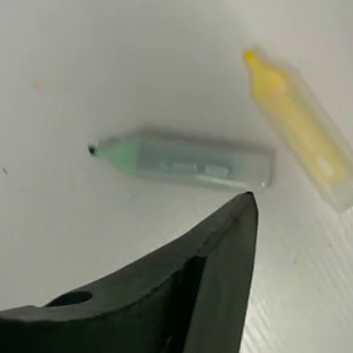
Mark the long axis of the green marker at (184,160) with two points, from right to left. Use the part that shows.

(272,170) and (88,149)

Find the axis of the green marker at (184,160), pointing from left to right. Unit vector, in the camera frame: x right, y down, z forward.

[0.94, 0.12, -0.32]

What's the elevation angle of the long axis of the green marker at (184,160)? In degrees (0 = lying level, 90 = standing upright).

1°.

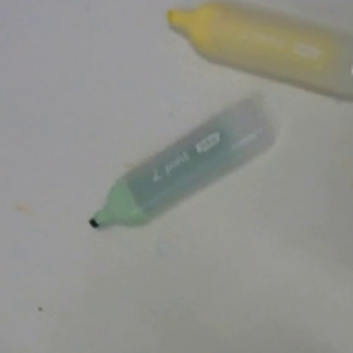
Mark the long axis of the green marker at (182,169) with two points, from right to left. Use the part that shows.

(271,115) and (91,225)

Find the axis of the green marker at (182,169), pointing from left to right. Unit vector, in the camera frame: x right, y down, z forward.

[0.79, -0.50, -0.36]

